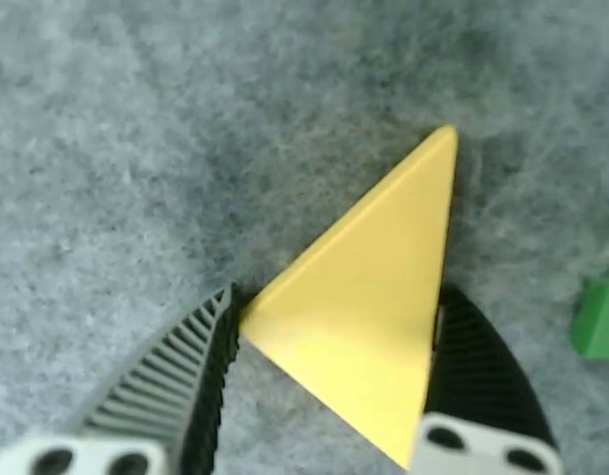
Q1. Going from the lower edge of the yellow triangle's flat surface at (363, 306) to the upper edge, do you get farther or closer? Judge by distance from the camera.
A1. Closer.

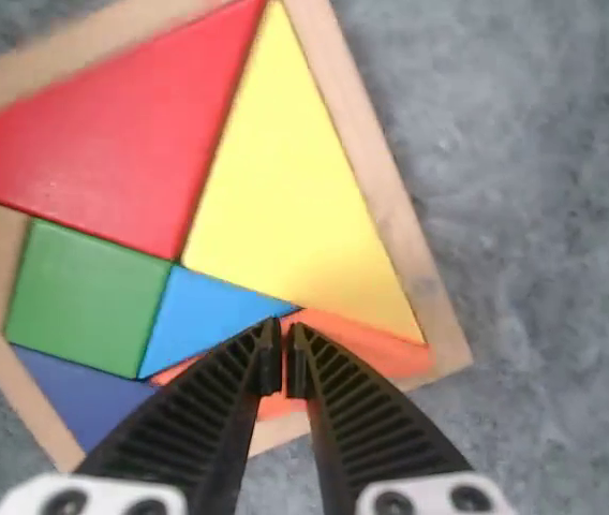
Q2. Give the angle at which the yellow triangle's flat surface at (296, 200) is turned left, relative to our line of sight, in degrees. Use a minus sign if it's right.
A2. -1

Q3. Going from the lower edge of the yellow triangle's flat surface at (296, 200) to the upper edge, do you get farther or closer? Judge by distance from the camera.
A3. Closer.

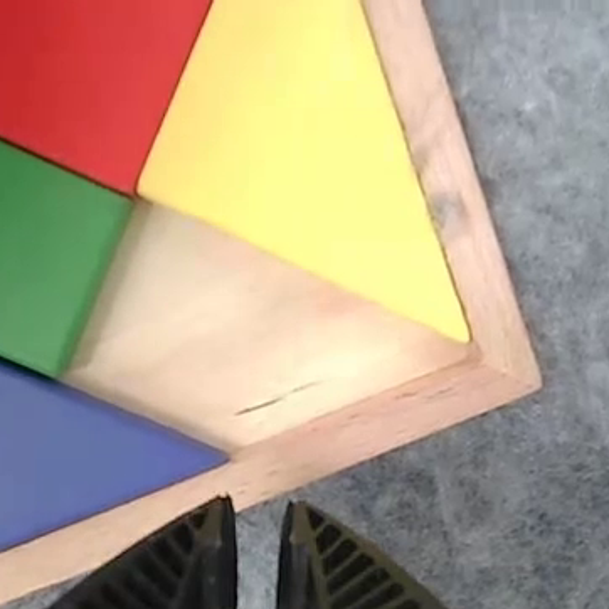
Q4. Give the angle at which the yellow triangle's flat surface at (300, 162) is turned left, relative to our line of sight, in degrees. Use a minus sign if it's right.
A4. -7

